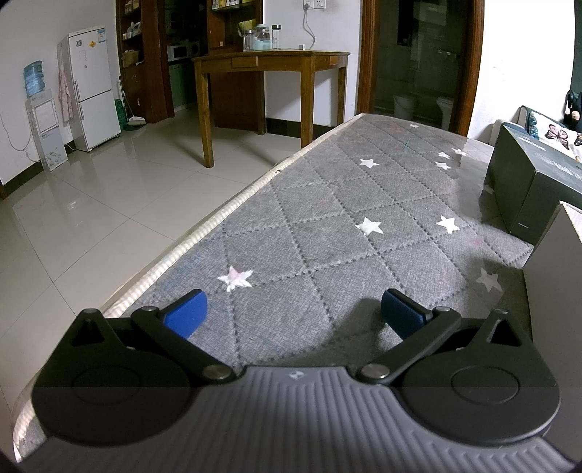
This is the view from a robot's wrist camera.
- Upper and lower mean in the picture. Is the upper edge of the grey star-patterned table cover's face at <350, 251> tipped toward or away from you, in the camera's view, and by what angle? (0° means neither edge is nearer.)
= 48° away.
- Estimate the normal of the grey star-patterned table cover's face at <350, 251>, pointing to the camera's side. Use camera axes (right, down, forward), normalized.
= [0.00, -0.77, -0.64]
